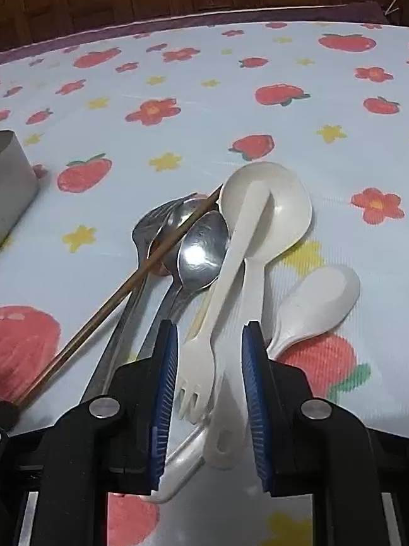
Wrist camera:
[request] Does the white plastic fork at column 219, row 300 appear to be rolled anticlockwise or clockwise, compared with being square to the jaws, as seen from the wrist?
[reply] Clockwise
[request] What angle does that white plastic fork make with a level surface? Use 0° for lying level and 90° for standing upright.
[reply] 10°
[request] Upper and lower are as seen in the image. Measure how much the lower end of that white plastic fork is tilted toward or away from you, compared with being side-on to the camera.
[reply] Toward by 23°
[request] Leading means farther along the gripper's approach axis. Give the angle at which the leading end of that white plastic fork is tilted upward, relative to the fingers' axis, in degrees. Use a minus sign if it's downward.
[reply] 45
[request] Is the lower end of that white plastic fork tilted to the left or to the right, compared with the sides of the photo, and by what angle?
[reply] Left by 20°
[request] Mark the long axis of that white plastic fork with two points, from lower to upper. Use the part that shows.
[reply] column 176, row 417 and column 260, row 181
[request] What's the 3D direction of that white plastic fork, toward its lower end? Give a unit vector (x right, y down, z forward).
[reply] (-0.33, 0.86, -0.40)
